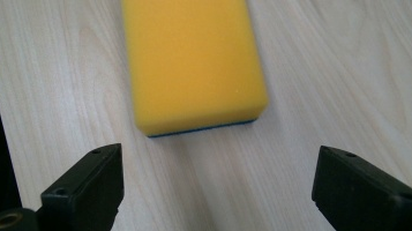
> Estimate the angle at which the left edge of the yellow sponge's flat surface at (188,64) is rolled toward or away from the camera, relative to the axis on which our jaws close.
2° away from the camera
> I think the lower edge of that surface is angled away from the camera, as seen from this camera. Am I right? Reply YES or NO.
NO
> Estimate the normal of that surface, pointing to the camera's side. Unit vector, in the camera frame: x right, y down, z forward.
[0.01, -0.25, -0.97]
